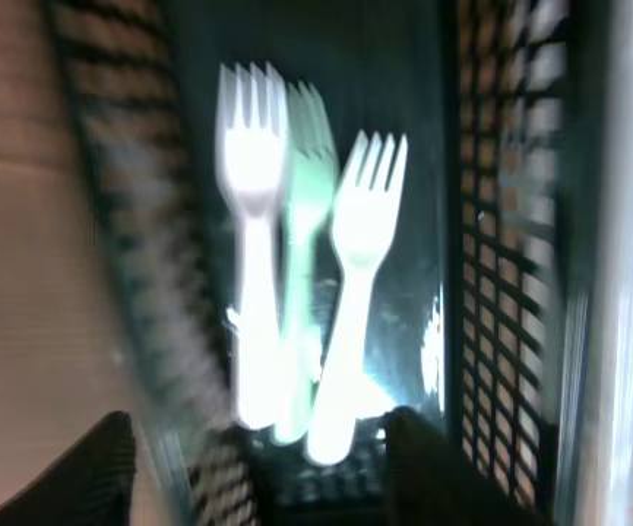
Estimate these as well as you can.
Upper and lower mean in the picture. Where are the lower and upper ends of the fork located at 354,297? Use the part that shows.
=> 327,466 and 381,132
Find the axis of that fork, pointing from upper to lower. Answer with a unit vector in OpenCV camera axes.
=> (-0.12, 0.93, 0.35)
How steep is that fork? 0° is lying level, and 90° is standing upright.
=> 1 degree
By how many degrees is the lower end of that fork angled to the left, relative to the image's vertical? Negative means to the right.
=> 9
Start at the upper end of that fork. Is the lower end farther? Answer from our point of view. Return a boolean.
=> true
